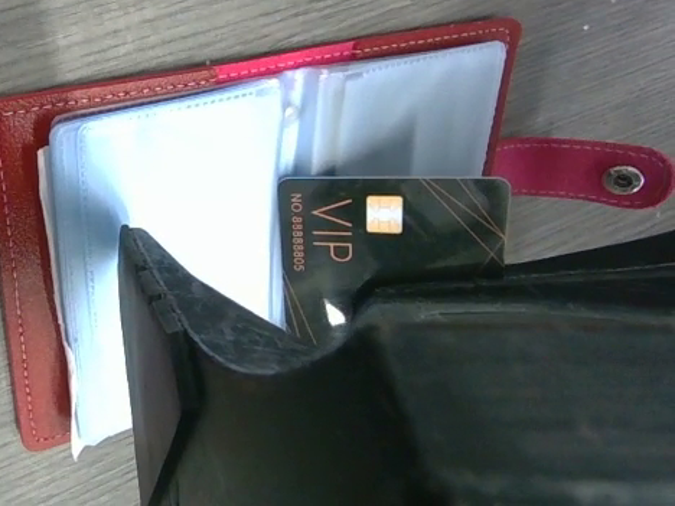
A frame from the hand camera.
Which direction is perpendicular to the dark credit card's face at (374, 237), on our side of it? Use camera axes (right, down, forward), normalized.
x=0.00, y=0.47, z=-0.88
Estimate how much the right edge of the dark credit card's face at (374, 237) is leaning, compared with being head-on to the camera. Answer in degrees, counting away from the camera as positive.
3
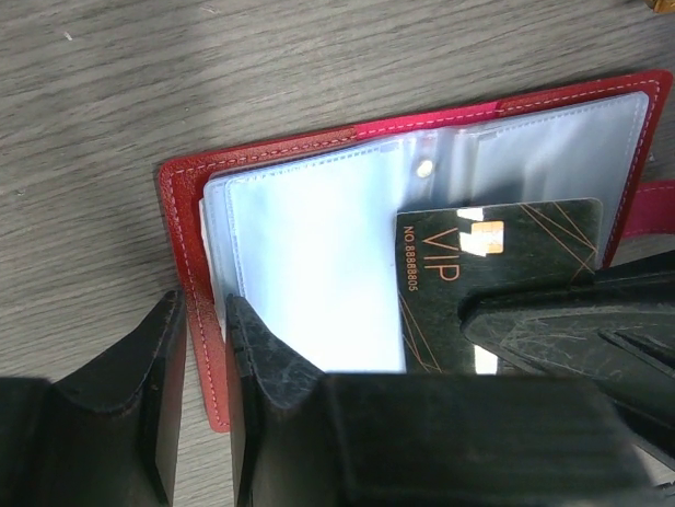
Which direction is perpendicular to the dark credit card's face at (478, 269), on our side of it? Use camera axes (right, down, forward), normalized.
x=-0.09, y=0.47, z=-0.88
